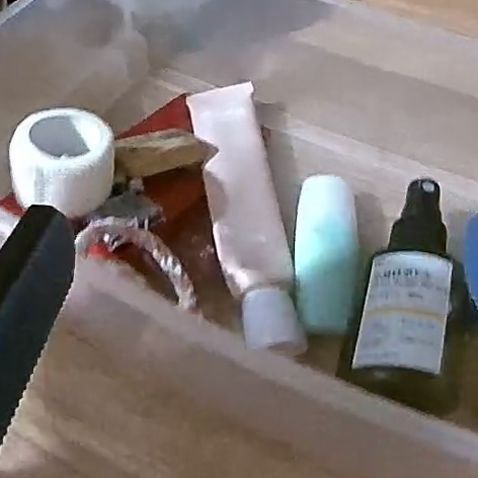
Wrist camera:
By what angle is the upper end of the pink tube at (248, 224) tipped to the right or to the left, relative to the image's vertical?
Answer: 12° to the left
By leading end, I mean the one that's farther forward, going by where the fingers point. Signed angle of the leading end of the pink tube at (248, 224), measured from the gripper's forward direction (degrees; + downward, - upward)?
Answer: -22
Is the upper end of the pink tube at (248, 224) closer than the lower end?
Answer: No
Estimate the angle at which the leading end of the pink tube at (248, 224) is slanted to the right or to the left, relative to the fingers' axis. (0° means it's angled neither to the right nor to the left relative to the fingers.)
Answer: 11° to the left
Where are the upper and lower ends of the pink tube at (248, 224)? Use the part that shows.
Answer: (219, 87) and (278, 359)
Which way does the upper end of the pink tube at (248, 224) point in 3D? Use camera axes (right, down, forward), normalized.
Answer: x=-0.16, y=-0.79, z=0.59
